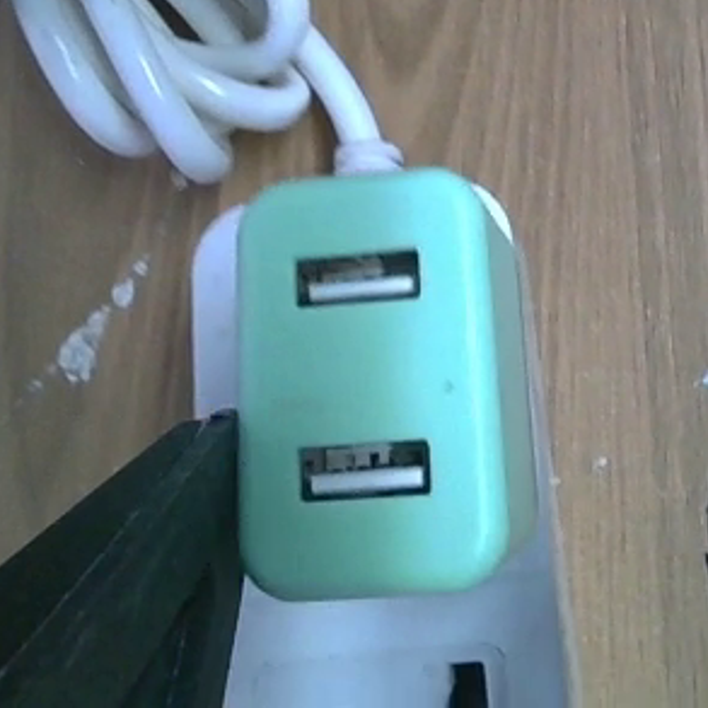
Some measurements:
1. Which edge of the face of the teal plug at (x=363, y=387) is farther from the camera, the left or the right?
left
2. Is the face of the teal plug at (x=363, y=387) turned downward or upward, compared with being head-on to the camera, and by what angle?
up by 4 degrees
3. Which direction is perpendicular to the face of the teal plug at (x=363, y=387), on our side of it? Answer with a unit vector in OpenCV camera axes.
(-0.24, -0.09, -0.97)
